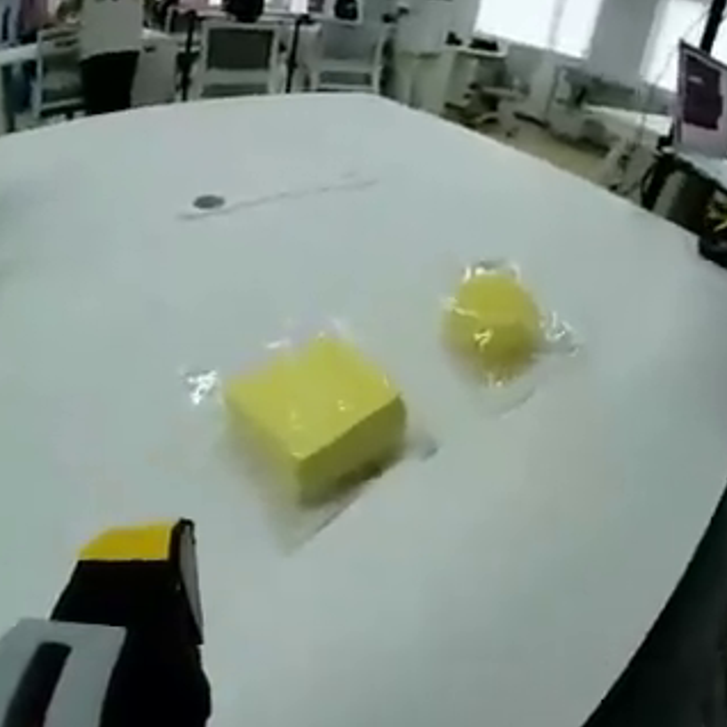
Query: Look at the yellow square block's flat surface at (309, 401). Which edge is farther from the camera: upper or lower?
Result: Upper.
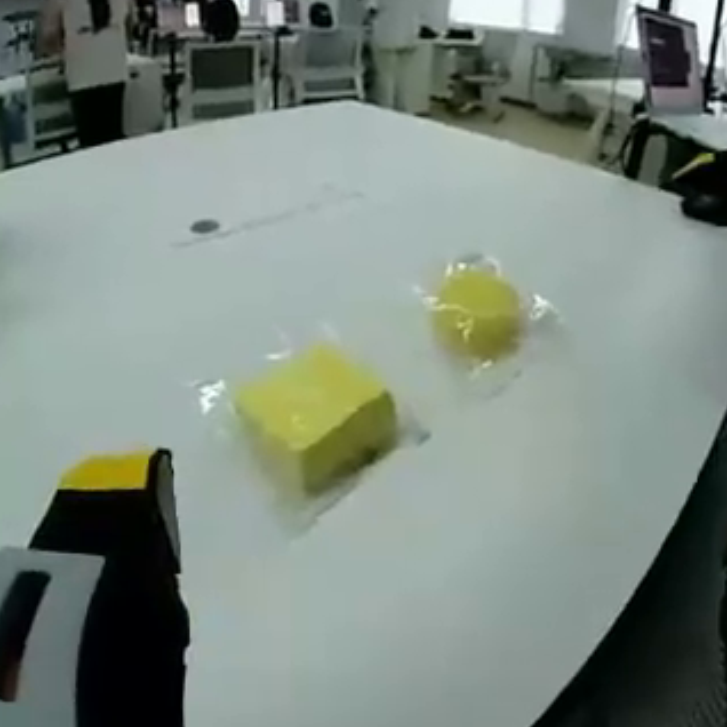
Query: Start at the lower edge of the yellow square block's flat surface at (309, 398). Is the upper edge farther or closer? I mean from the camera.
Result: Farther.
